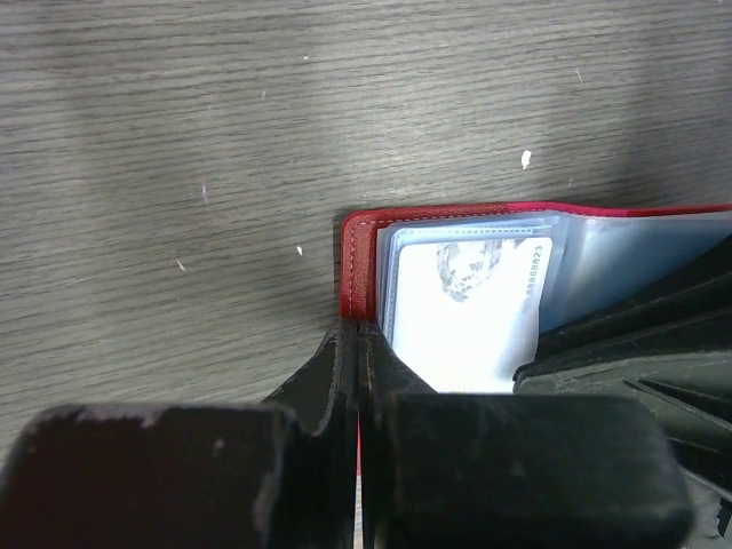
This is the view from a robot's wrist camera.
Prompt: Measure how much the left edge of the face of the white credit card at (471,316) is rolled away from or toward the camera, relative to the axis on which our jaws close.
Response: Toward by 14°.

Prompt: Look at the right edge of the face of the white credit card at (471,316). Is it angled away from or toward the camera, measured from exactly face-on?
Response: Away.

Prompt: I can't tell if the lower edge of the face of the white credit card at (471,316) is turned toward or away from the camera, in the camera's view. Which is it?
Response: Away.

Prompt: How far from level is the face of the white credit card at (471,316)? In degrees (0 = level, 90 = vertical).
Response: 3°.

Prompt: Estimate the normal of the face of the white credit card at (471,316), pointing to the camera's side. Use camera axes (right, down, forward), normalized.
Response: (0.24, 0.37, -0.90)

